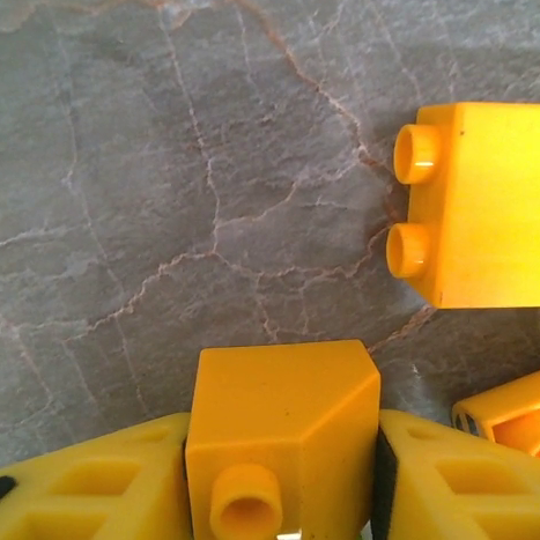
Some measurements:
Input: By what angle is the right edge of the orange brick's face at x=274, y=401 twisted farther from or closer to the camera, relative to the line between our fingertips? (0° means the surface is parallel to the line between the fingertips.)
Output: 0°
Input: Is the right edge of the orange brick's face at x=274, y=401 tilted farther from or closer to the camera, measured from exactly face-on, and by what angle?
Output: 3° closer
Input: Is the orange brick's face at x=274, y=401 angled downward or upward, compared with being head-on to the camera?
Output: up
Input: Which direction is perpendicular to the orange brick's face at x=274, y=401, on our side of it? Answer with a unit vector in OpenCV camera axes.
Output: x=-0.03, y=-0.92, z=-0.40
